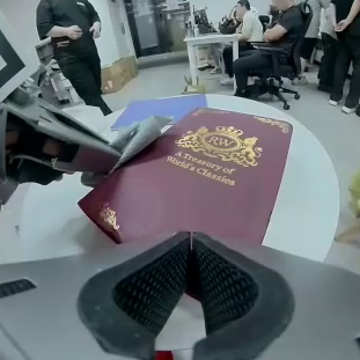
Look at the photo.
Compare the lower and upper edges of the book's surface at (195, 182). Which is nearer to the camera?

Lower.

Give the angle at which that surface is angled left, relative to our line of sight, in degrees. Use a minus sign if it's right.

6

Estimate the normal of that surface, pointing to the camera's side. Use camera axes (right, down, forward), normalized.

[-0.14, -0.67, -0.73]

